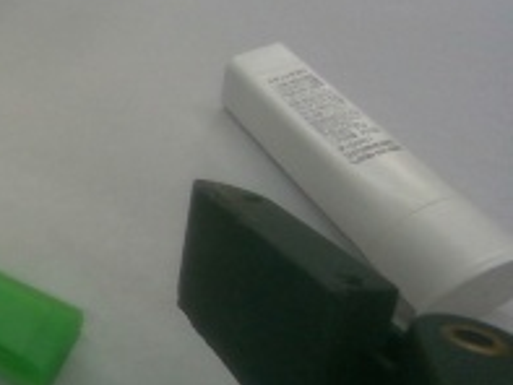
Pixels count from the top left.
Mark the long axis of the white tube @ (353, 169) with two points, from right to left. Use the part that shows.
(496, 308) and (239, 56)

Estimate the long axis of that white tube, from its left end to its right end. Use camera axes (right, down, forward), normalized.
(0.49, 0.70, -0.52)

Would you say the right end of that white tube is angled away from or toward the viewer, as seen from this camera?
toward

